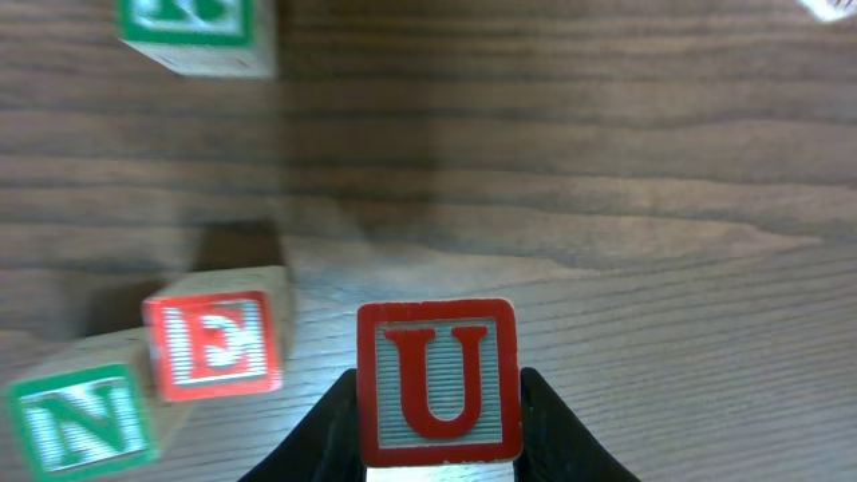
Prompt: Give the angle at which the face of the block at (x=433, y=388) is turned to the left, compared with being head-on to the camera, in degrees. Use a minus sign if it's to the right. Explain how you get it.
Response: Normal (right, down, forward): x=-0.03, y=-0.16, z=-0.99
Result: 1

